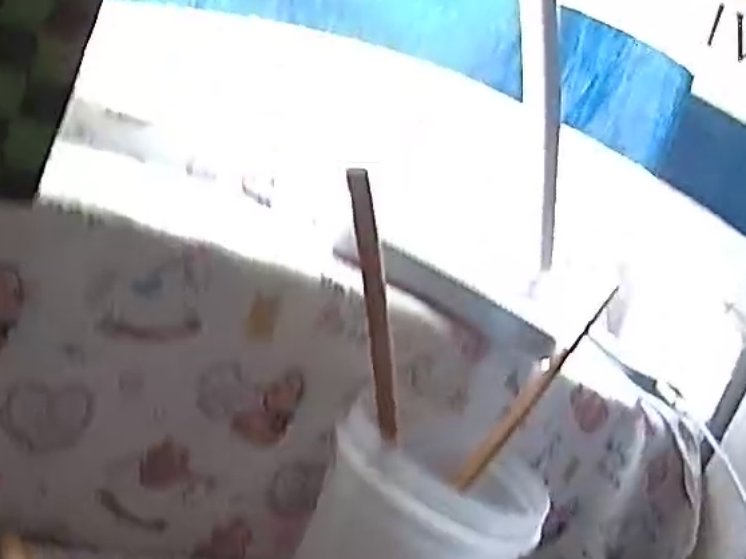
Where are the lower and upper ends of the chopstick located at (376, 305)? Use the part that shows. (389, 443) and (356, 168)
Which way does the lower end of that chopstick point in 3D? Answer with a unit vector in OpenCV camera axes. [0.09, 0.81, 0.57]
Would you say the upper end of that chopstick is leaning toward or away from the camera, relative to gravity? Toward the camera.
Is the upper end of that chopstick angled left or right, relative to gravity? Left.
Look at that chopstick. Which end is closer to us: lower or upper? The upper end.
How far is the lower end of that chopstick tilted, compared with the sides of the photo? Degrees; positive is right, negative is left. 7
